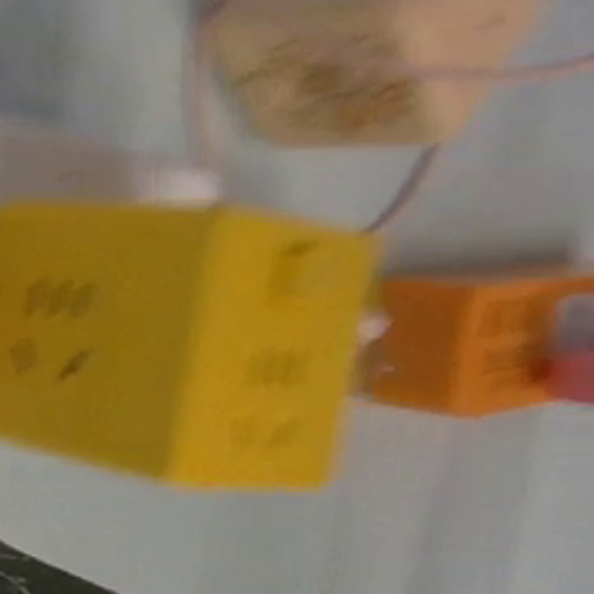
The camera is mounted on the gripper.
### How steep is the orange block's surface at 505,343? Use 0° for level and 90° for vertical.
2 deg

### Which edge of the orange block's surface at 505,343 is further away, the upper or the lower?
lower

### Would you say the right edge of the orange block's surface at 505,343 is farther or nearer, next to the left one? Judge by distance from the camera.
farther

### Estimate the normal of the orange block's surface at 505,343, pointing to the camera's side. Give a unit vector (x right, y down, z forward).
(0.86, 0.09, -0.50)

